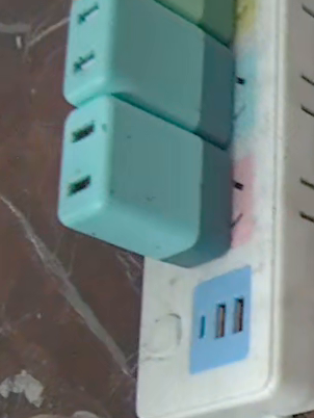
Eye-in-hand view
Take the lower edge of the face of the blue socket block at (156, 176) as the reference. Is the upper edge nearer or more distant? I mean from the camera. more distant
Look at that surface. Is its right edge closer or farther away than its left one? farther away
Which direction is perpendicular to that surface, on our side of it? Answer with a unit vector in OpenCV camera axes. (0.52, -0.30, -0.80)
